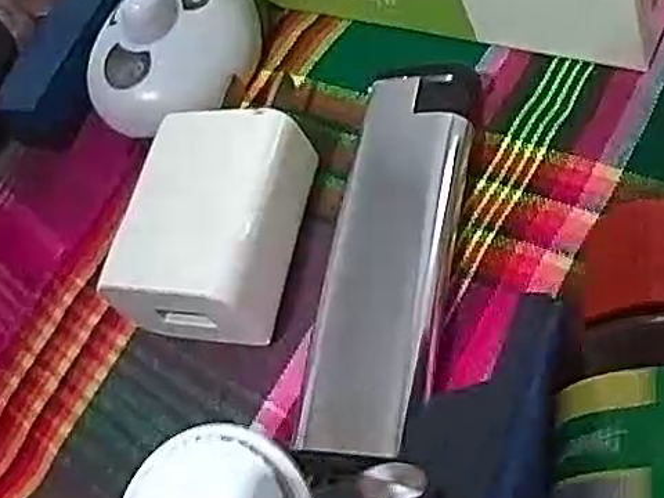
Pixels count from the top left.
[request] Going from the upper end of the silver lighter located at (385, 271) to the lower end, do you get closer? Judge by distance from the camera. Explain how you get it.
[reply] Ends: lower (347, 485); upper (435, 58)
Axis, upper to lower (right, down, forward): [-0.23, 0.88, -0.41]
Result: Yes
